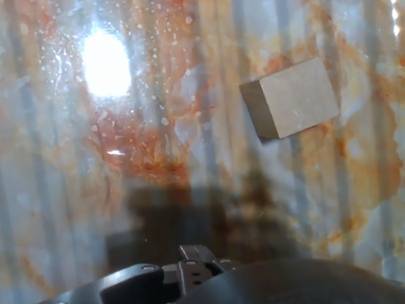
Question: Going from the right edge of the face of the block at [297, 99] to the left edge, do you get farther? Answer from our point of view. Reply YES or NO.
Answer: NO

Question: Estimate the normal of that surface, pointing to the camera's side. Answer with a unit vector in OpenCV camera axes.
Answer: [0.20, 0.07, -0.98]

